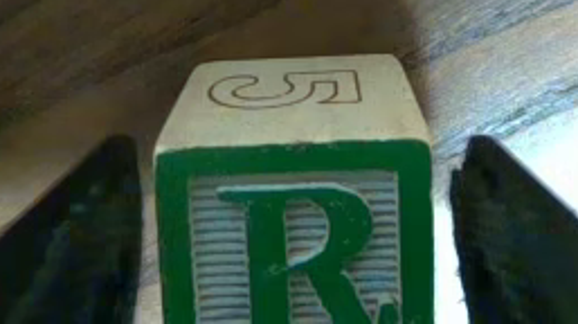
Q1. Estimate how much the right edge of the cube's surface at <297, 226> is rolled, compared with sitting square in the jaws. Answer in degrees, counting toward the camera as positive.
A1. 1

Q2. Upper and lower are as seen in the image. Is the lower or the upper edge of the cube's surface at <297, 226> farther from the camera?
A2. Lower

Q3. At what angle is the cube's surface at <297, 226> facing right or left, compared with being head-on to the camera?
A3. 0 degrees

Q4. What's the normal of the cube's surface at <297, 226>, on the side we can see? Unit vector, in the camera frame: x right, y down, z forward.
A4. (-0.01, 0.39, -0.92)

